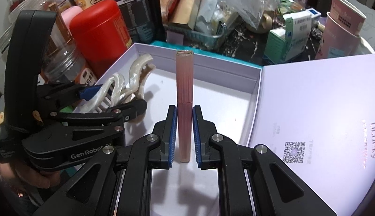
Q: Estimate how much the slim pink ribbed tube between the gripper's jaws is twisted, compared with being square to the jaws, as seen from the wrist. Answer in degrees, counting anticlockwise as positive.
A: 1
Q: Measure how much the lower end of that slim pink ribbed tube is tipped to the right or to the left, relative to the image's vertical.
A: 1 degree right
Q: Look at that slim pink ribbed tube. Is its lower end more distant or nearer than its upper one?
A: more distant
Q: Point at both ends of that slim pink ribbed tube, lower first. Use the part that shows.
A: column 185, row 162 and column 183, row 50
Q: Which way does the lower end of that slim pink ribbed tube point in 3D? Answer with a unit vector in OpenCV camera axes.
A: [0.00, 0.81, 0.59]
